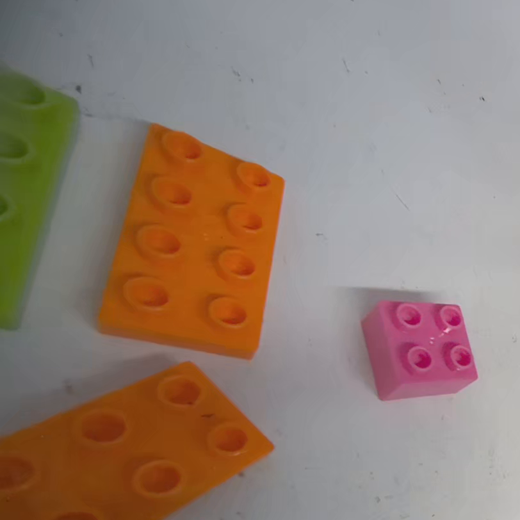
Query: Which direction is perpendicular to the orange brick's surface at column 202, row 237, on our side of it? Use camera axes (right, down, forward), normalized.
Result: (0.18, -0.44, -0.88)
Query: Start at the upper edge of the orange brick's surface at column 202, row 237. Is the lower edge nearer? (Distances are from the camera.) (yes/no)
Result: Yes
